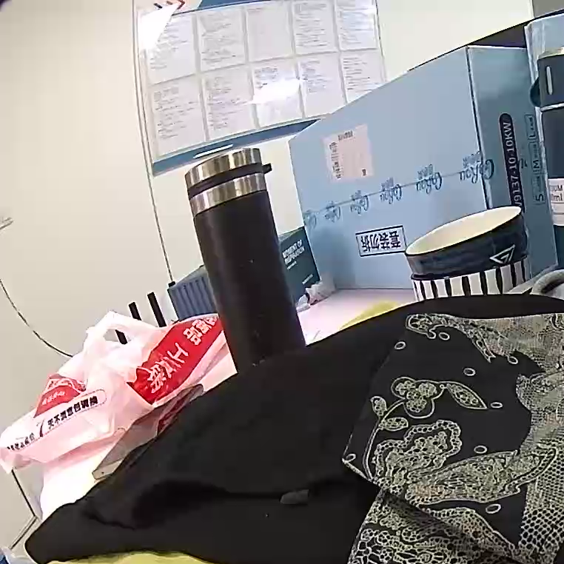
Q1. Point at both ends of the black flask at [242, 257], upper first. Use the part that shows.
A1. [220, 153] and [272, 360]

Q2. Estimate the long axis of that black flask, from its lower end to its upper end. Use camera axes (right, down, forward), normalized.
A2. x=-0.30, y=-0.95, z=-0.03

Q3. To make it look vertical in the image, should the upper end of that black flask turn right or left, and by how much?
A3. Turn it 14 deg right

